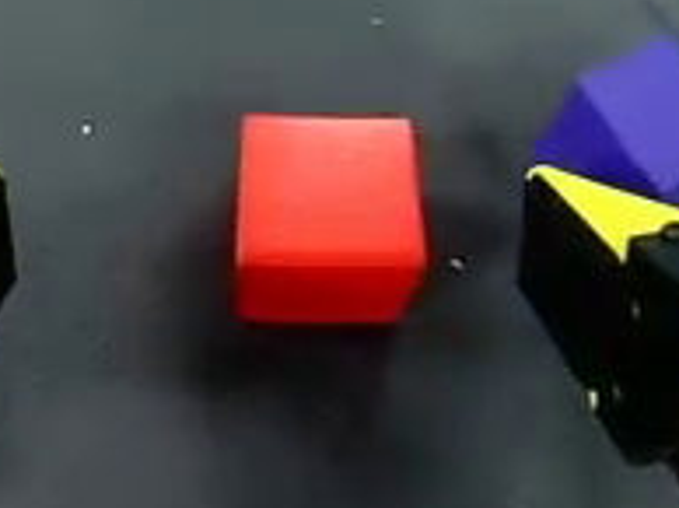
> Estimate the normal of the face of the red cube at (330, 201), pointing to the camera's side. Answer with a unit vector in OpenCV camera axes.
(0.08, -0.44, -0.90)
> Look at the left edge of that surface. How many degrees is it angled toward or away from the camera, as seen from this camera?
toward by 5°
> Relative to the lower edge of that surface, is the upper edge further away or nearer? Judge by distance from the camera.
further away
